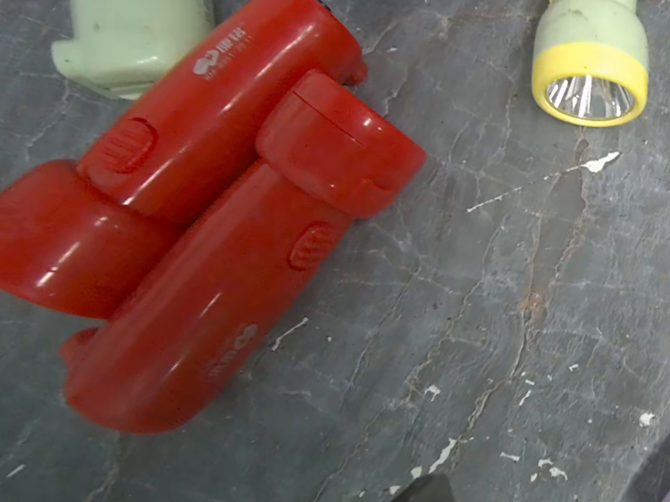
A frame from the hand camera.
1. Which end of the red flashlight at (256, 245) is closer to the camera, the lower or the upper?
The upper end
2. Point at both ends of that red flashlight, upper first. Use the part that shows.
(373, 110) and (101, 425)
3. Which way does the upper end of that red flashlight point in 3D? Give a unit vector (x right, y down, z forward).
[0.56, -0.78, -0.28]
